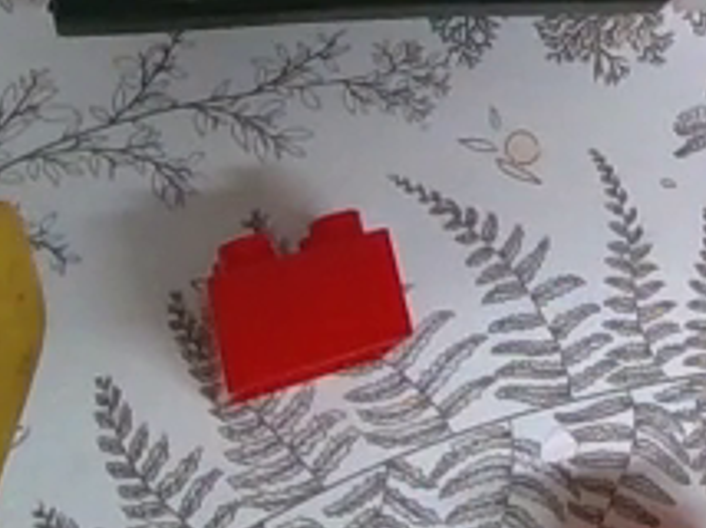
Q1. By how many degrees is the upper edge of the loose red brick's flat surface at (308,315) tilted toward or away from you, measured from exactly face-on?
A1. 7 deg away.

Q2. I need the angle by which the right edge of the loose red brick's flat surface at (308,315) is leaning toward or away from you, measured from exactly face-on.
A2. 4 deg away.

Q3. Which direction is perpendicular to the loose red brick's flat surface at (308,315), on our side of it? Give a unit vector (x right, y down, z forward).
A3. [0.10, -0.15, -0.98]

